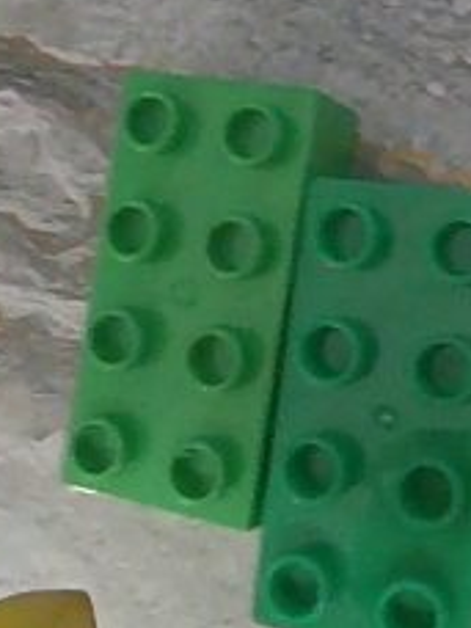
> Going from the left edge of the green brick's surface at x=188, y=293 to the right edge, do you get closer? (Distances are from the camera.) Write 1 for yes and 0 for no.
1
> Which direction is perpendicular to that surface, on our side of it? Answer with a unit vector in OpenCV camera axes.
(-0.39, 0.01, -0.92)
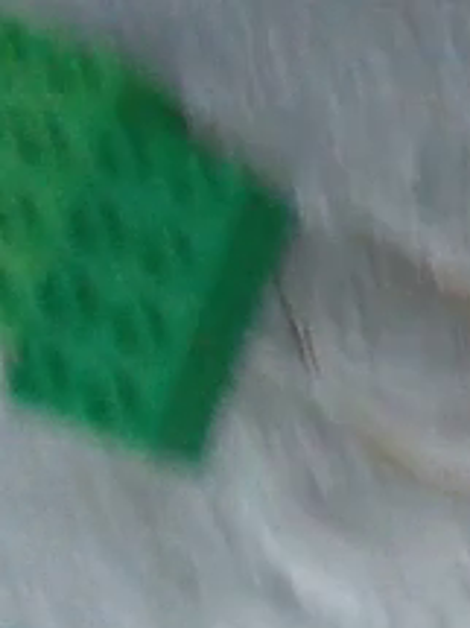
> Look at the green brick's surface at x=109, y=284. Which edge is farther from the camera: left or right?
Left
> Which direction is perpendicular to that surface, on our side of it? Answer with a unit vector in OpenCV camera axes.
(-0.50, -0.27, -0.82)
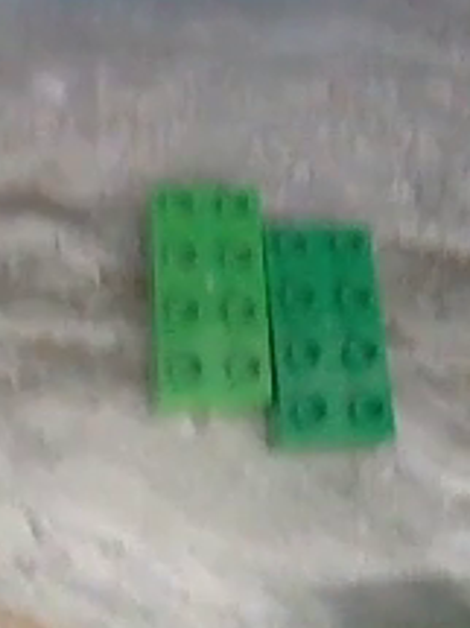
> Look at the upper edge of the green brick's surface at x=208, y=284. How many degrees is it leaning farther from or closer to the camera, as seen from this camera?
18 deg farther
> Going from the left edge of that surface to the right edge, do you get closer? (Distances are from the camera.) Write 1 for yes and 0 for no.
0
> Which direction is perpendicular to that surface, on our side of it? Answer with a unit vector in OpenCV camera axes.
(0.21, -0.28, -0.94)
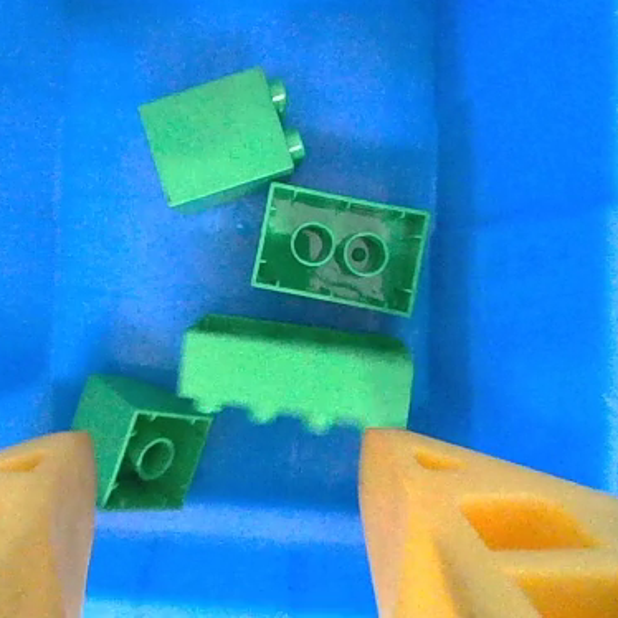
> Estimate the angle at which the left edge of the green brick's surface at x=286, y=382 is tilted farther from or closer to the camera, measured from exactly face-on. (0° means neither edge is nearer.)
3 deg farther
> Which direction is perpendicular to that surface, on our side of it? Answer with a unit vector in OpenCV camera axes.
(-0.01, 0.07, -1.00)
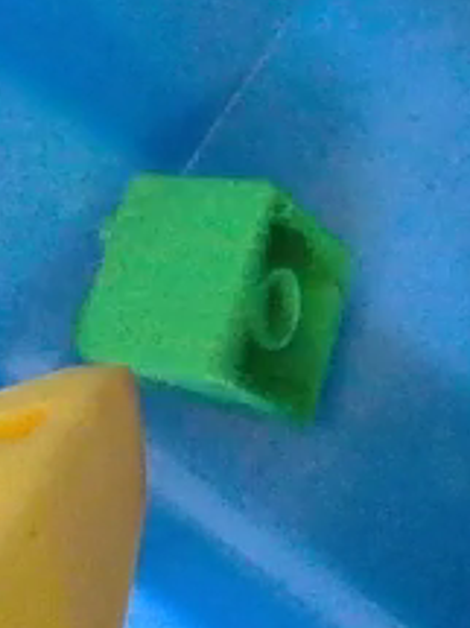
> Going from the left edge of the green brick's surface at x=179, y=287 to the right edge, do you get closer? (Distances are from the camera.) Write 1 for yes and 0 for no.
1
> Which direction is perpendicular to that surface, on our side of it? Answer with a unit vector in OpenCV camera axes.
(-0.41, -0.22, -0.88)
